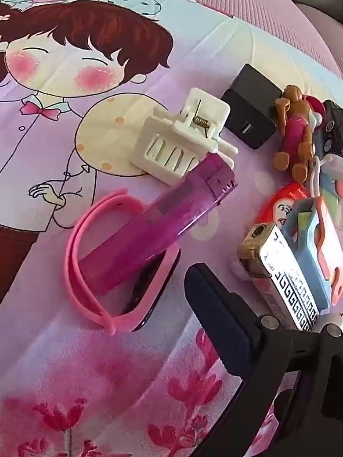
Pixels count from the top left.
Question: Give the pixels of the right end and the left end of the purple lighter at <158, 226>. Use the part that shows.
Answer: <228, 165> and <84, 281>

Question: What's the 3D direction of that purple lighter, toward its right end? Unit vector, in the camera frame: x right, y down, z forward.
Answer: x=0.78, y=-0.62, z=0.10

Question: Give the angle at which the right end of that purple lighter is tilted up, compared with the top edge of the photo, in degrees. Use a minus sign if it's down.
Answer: 39

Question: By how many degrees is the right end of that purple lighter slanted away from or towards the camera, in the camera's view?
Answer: 5° away from the camera

